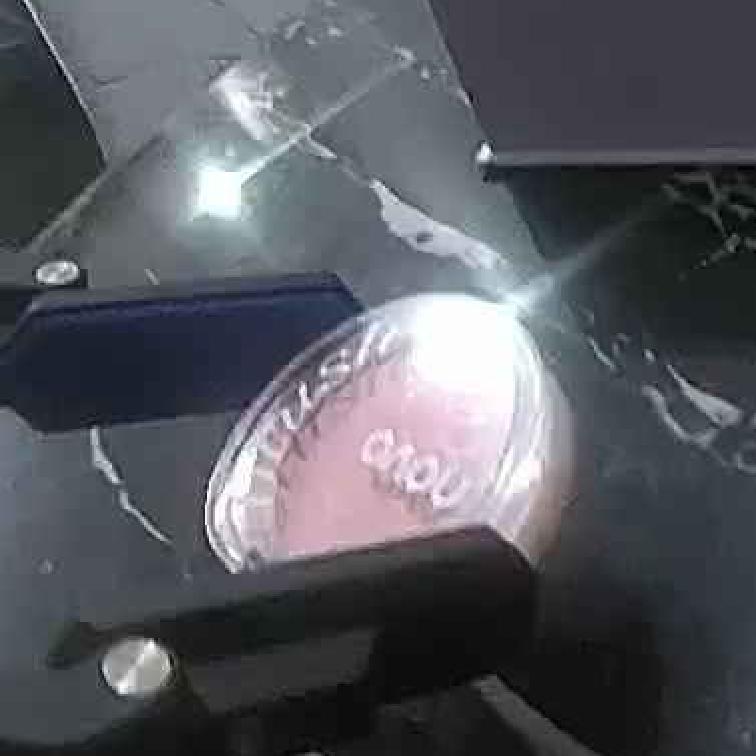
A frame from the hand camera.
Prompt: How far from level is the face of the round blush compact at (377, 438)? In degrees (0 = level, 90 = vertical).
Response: 5 degrees

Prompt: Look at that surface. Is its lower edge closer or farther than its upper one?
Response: closer

